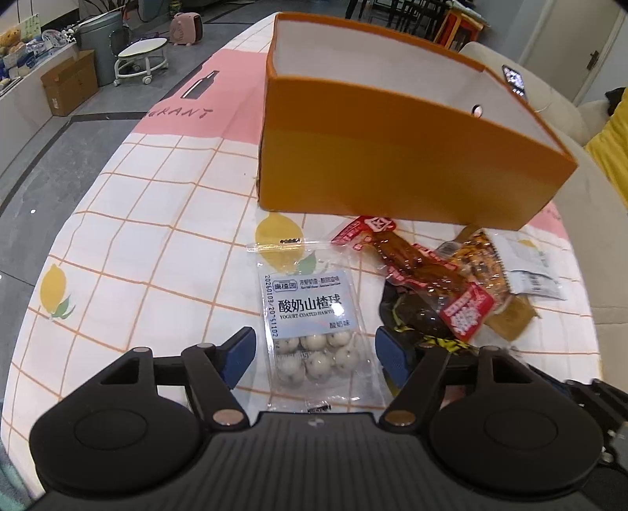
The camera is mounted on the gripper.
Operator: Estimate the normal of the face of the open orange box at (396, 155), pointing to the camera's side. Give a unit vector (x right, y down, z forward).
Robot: [0.08, 0.85, -0.51]
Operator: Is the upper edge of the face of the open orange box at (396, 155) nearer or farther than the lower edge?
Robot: nearer
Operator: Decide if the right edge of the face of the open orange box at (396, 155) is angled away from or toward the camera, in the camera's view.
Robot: away from the camera
